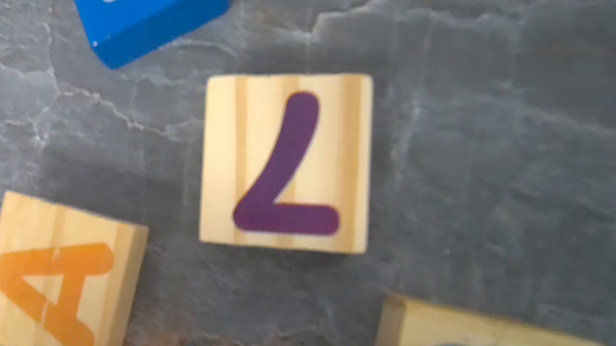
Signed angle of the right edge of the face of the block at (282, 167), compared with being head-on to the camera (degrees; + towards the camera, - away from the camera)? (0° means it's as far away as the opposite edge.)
-3

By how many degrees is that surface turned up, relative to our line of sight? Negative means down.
8

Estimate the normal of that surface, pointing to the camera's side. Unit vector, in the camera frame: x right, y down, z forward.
[0.11, -0.13, -0.99]

